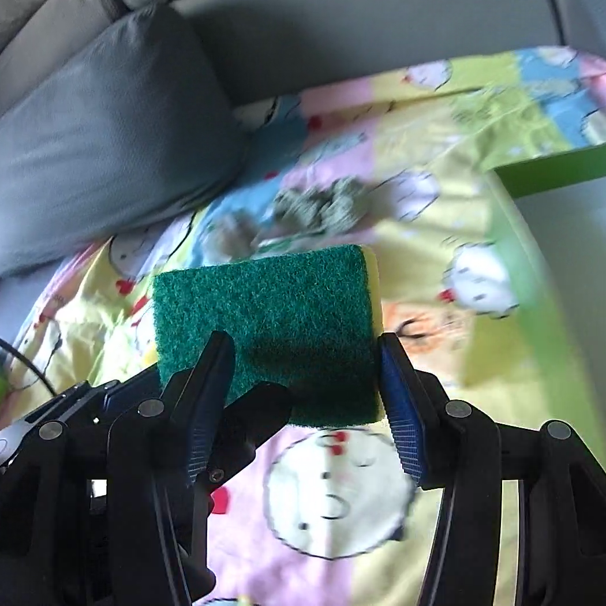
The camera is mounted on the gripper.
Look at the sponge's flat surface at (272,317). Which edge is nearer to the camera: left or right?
the right edge
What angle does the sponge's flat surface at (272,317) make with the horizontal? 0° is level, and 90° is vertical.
37°
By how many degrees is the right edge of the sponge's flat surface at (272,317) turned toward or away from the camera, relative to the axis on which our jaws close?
toward the camera by 18°
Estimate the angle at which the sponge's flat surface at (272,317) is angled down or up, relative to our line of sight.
down by 3°
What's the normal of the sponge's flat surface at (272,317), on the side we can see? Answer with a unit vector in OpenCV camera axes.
[-0.31, 0.01, -0.95]
